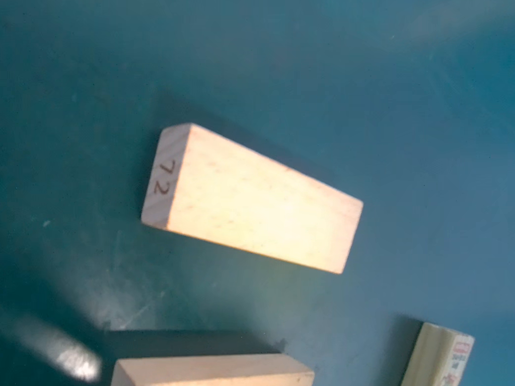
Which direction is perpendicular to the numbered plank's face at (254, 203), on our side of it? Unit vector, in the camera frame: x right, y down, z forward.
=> [0.70, 0.08, -0.71]
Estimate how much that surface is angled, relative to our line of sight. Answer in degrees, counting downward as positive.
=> 8
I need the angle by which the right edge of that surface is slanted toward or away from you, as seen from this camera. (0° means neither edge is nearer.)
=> away by 45 degrees
